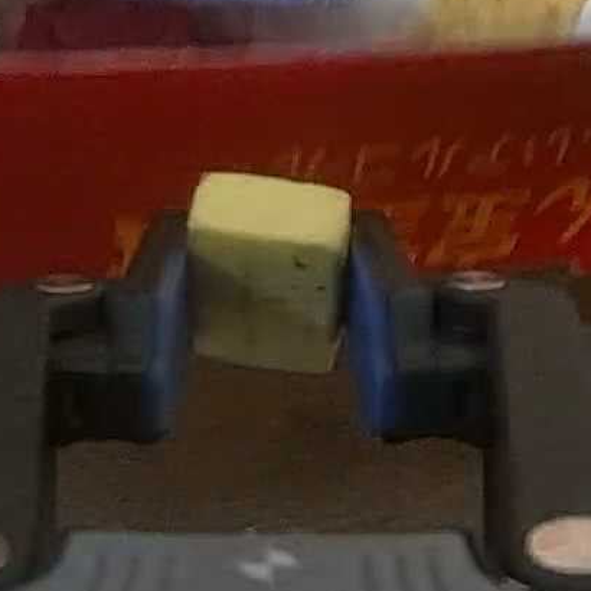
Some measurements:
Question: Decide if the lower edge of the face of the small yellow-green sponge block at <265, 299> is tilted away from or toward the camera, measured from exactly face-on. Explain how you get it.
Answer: Normal (right, down, forward): x=-0.12, y=0.60, z=-0.79
Result: Away from the camera.

